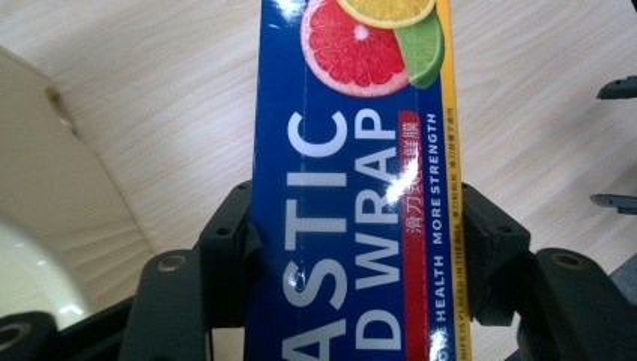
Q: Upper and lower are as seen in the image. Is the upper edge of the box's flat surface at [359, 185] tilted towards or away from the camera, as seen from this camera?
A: Away.
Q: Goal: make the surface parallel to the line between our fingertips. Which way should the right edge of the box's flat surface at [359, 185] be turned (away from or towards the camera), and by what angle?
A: 0 degrees.
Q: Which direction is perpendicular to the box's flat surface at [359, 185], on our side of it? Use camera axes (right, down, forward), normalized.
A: [0.00, -0.20, -0.98]
